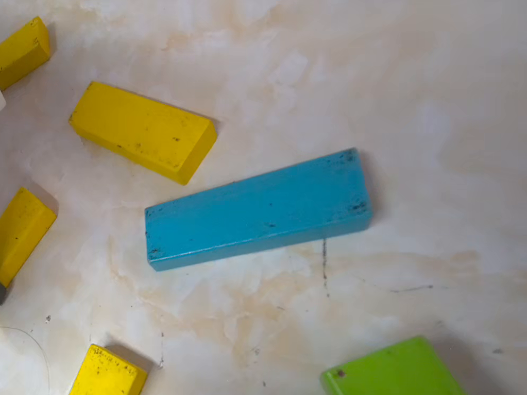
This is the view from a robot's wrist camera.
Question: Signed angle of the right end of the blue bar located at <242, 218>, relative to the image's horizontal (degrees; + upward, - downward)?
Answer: 13

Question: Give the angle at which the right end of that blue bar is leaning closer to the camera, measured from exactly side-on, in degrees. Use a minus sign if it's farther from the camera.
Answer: 3

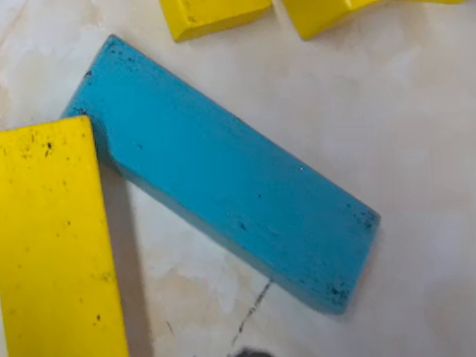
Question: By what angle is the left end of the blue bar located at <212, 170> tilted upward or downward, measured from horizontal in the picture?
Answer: 37° up

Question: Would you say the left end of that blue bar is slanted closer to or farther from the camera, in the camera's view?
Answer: Closer

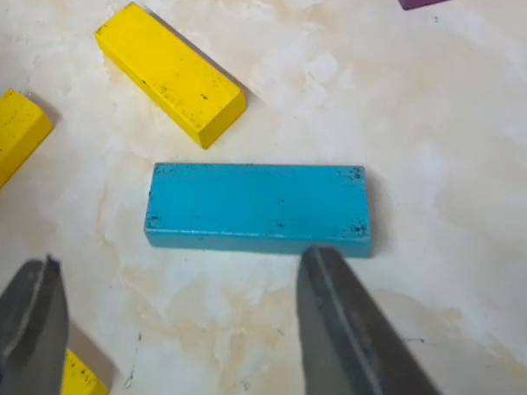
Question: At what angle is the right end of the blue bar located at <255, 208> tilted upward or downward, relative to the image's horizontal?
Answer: 1° up

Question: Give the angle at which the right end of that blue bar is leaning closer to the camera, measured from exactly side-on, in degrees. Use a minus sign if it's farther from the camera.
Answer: 7

